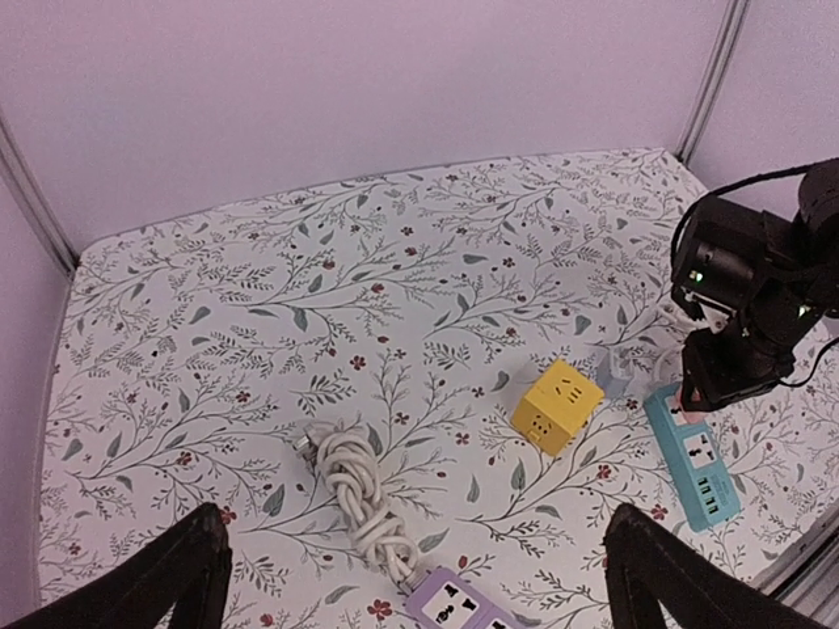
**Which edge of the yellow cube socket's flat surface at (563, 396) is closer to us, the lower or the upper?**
Lower.

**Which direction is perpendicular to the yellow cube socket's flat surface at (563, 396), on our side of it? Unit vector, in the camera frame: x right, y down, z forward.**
x=0.02, y=-0.61, z=-0.79

